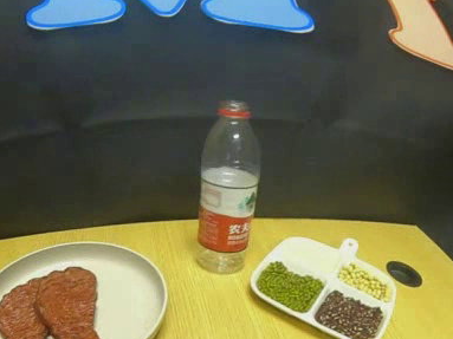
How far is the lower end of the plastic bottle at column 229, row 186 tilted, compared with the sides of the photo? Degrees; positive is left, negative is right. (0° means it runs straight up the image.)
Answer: 6
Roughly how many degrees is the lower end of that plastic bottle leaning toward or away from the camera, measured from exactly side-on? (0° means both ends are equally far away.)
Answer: away from the camera by 14 degrees
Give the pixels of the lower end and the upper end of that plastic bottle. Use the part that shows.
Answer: column 218, row 272 and column 235, row 100
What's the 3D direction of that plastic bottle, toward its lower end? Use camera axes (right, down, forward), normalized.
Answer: x=-0.10, y=0.98, z=0.17
